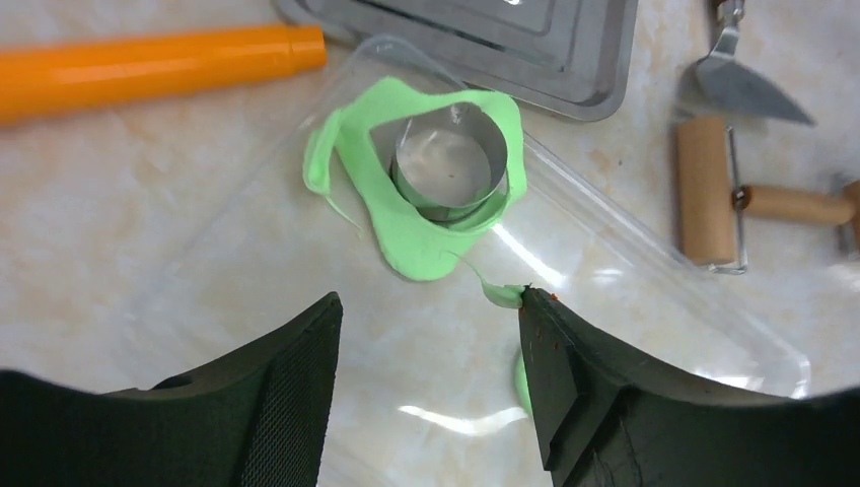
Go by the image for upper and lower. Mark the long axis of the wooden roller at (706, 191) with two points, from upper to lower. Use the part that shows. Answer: (702, 117) and (709, 264)
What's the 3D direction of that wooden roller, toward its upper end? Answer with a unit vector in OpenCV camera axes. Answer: (0.08, -0.98, 0.19)
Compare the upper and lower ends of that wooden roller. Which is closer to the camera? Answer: Lower.
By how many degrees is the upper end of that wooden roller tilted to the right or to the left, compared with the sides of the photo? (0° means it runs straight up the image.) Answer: 3 degrees left.
